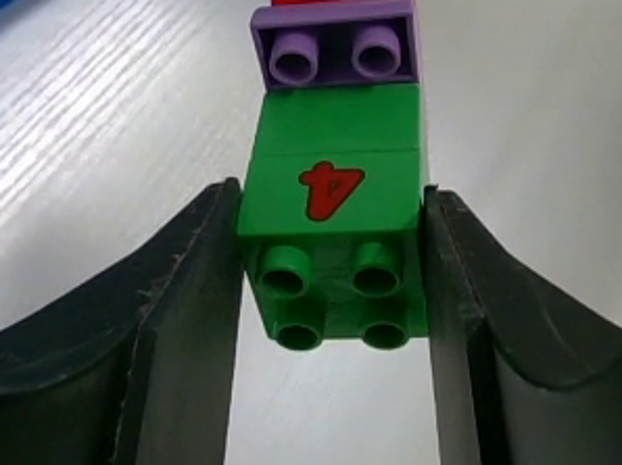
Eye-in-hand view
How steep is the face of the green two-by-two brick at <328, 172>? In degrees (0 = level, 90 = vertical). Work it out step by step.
Normal (right, down, forward): [-0.14, -0.65, -0.75]
Up: [0.45, -0.11, -0.88]
Result: 48°
